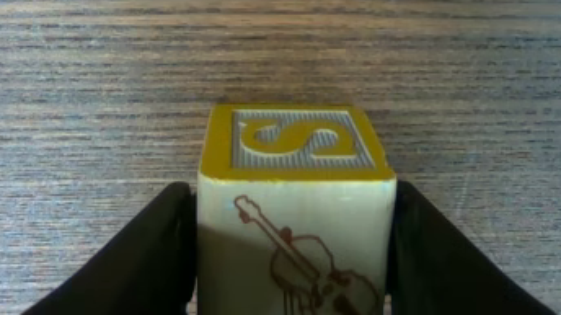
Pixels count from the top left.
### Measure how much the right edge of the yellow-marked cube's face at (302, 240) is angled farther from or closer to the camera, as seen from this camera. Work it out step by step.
Normal (right, down, forward): (0.02, 0.43, -0.90)
Result: farther by 4°

